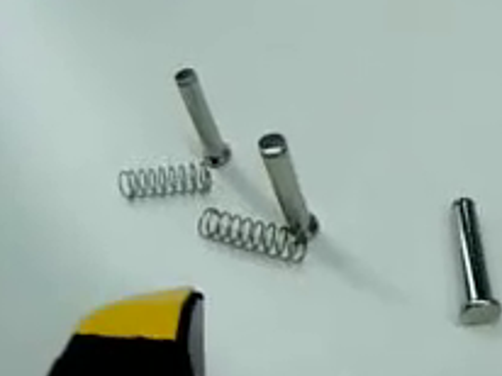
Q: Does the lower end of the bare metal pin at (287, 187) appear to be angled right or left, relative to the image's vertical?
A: Right.
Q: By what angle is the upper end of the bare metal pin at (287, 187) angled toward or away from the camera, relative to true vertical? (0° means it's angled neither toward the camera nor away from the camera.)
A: Away from the camera by 1°.
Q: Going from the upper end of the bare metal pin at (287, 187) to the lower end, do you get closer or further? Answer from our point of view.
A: Further.
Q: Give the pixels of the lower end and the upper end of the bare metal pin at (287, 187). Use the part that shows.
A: (307, 240) and (268, 134)
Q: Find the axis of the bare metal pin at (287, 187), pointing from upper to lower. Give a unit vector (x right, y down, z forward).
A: [0.28, 0.66, 0.70]
